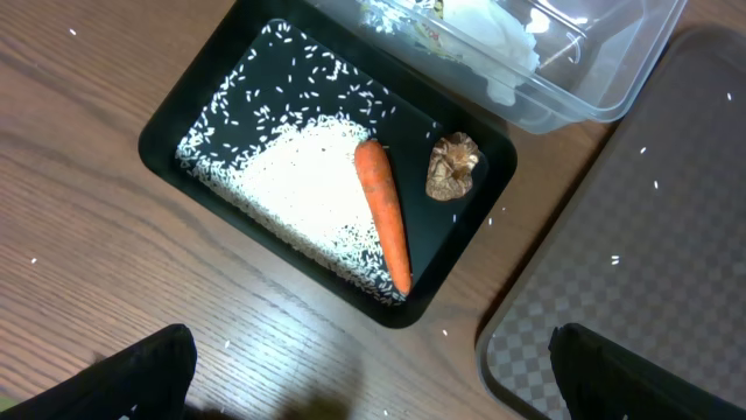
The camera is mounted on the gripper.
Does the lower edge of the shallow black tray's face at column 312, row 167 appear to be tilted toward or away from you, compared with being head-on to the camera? toward
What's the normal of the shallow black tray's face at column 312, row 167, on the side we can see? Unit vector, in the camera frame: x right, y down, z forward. [0.02, -0.07, -1.00]
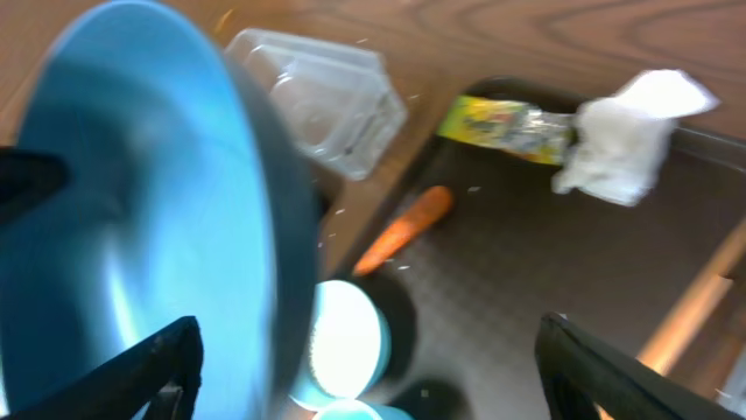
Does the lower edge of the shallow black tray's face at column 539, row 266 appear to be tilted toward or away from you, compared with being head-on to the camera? toward
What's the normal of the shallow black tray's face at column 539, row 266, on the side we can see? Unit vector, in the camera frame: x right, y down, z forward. [-0.49, -0.36, -0.79]
